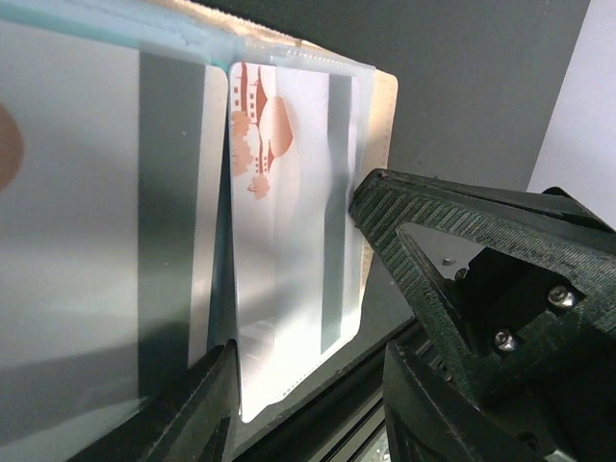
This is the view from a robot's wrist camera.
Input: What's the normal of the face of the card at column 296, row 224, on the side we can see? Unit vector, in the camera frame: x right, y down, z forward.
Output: x=0.80, y=0.27, z=-0.54
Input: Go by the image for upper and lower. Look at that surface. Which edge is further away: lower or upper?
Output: the lower edge
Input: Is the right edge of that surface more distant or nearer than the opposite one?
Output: more distant
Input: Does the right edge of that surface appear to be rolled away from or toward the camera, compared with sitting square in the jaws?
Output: away from the camera
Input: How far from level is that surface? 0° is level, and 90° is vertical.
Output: 2°
